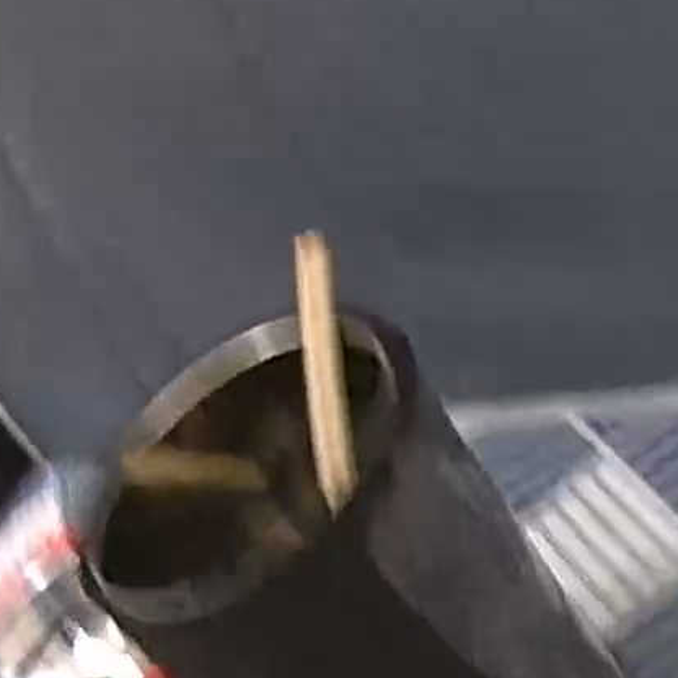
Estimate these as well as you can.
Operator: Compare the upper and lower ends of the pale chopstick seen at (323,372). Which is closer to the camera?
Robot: Upper
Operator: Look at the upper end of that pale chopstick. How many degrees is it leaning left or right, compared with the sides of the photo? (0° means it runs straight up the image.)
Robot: 7 degrees left
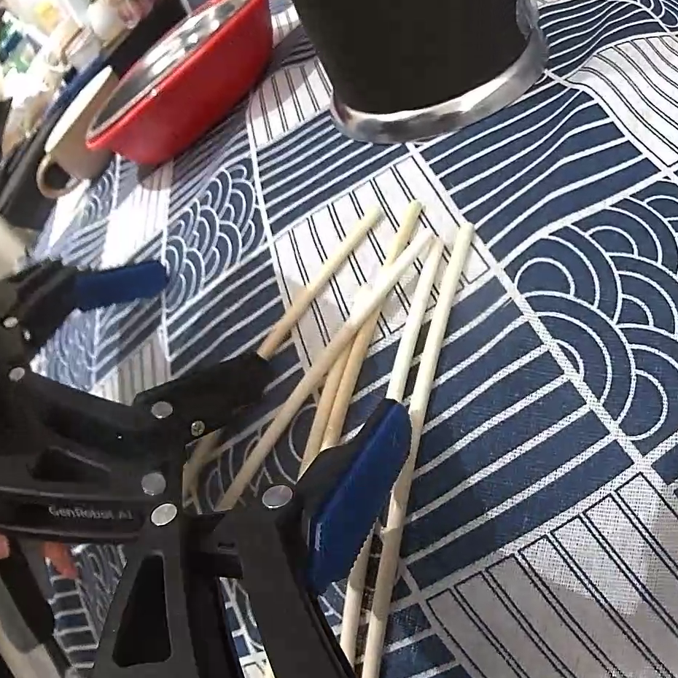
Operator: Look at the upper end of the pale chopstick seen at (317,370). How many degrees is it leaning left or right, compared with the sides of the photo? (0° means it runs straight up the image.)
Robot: 36 degrees right
